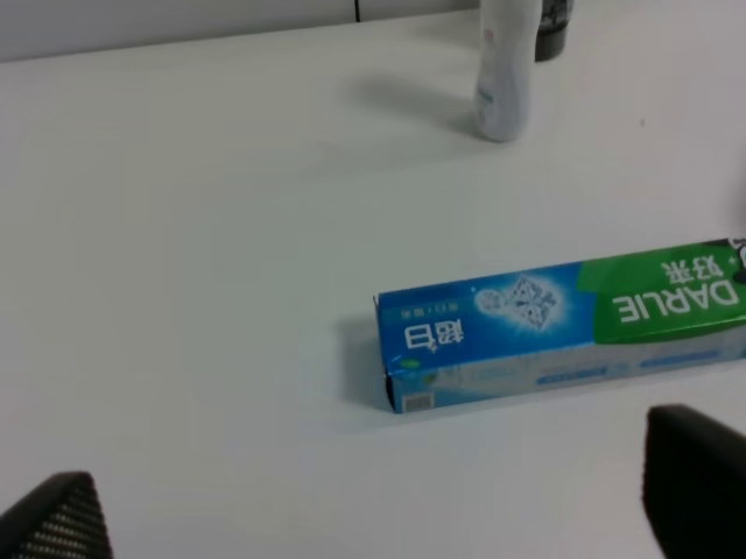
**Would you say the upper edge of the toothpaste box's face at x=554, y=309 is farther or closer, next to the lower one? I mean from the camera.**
farther

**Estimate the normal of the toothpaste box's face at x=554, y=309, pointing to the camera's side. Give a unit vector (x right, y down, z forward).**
(-0.08, -0.60, -0.80)

